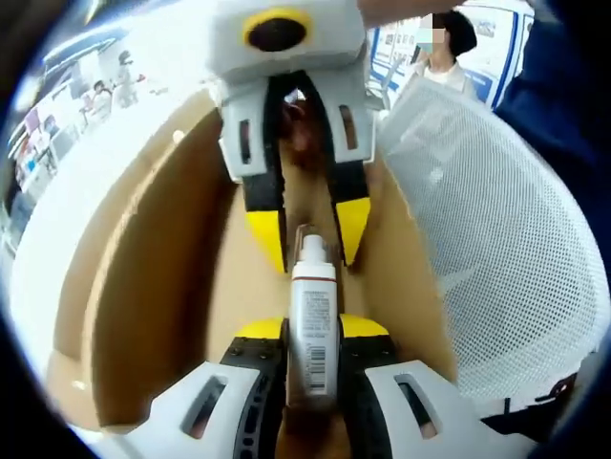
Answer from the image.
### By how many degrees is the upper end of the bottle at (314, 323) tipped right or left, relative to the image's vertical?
2° right

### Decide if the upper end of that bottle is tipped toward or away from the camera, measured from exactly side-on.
away

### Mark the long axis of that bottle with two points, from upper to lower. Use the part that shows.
(316, 234) and (311, 410)

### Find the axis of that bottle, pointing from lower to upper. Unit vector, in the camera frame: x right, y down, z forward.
(0.05, -0.80, 0.59)

